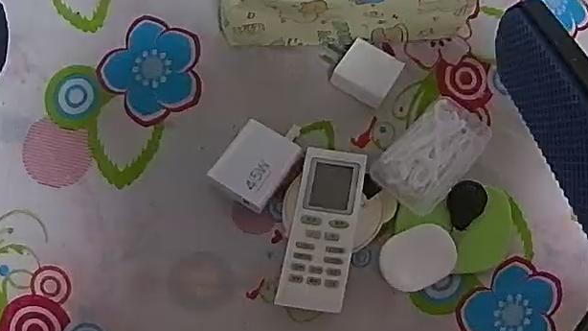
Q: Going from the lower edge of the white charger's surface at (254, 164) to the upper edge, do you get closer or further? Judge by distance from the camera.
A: Further.
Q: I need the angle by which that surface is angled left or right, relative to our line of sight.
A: Right by 1 degree.
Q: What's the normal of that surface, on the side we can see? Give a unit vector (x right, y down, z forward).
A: [0.07, -0.26, -0.96]
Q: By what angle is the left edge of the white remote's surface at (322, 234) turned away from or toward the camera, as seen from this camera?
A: Toward the camera by 8 degrees.
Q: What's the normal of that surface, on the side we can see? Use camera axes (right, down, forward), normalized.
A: [0.10, -0.25, -0.96]
